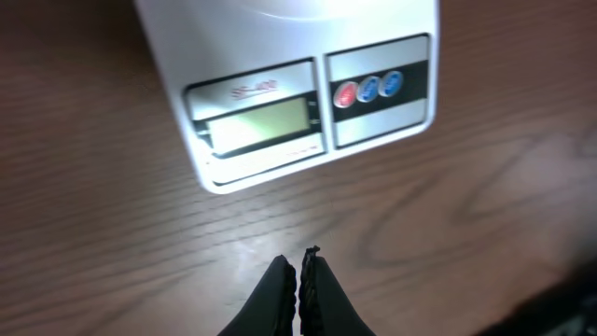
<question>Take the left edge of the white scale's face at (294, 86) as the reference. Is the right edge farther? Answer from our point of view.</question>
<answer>yes</answer>
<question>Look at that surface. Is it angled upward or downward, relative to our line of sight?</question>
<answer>down</answer>
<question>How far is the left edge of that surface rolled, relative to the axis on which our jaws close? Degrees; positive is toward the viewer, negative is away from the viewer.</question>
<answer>20</answer>
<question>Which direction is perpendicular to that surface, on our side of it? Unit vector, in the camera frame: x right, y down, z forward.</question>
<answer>[0.33, 0.39, -0.86]</answer>
